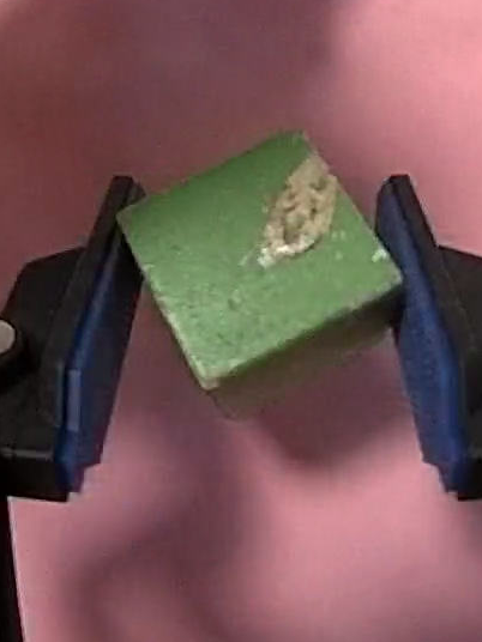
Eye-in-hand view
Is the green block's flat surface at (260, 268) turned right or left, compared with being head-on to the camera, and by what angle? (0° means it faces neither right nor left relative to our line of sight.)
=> Left by 8 deg.
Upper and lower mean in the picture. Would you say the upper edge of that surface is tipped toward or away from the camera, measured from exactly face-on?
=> Away from the camera.
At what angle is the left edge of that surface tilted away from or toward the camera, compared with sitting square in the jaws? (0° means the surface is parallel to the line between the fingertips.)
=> Away from the camera by 8 deg.
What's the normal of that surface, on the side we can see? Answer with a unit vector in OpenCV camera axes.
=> [-0.15, -0.31, -0.94]
